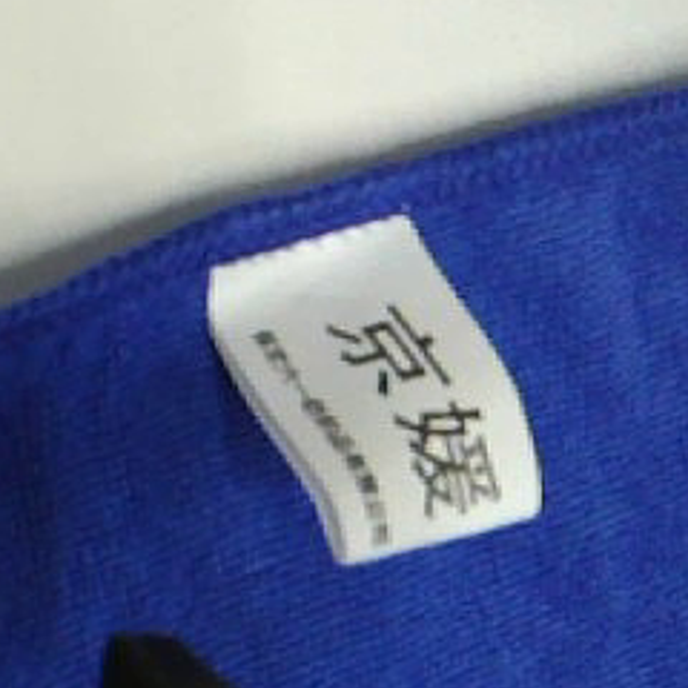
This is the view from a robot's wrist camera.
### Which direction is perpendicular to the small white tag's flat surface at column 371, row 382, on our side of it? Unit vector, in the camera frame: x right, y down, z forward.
x=0.40, y=-0.51, z=-0.76

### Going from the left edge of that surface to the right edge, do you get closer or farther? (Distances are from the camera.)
farther

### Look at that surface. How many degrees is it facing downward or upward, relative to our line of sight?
up by 33°

